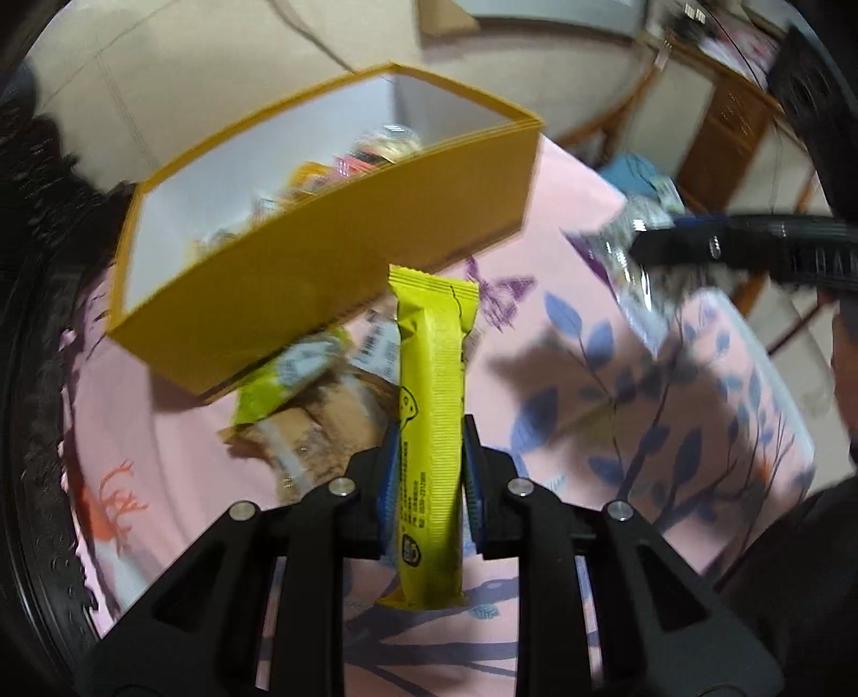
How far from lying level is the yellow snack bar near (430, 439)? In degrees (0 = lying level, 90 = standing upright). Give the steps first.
Ends: upper (431, 266); lower (428, 610)
Axis, lower to upper (right, down, forward): [0.01, -0.97, 0.23]
Up: [-0.06, -0.44, -0.90]
Result: 12°
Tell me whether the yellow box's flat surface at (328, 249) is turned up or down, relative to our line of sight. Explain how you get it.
Normal (right, down, forward): [0.52, 0.76, -0.39]
Result: down
